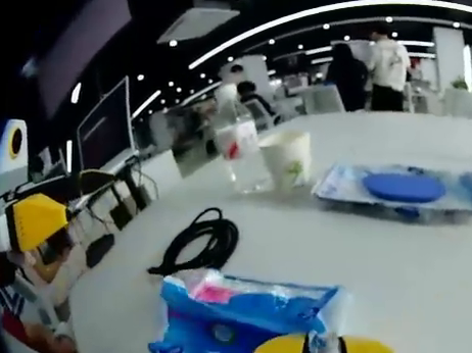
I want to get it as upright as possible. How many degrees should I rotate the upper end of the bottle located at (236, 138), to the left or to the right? turn it 3° to the left
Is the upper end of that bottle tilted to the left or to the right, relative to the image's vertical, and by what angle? 13° to the left
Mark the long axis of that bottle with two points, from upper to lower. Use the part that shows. (225, 84) and (249, 192)
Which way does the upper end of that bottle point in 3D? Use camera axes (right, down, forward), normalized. (-0.29, -0.95, -0.14)
